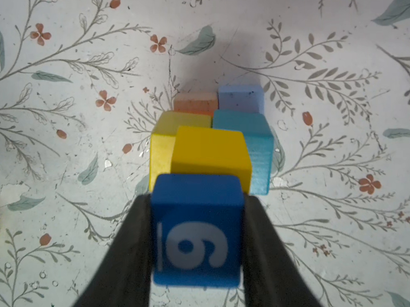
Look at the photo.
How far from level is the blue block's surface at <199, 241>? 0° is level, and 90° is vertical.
5°
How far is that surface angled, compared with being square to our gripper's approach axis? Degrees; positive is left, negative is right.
1
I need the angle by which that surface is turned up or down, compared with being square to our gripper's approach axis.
22° up
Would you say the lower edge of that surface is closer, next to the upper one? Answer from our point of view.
No
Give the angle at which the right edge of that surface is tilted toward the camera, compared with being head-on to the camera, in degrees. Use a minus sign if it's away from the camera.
0
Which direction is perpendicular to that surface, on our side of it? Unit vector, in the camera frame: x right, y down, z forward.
[0.02, 0.39, -0.92]
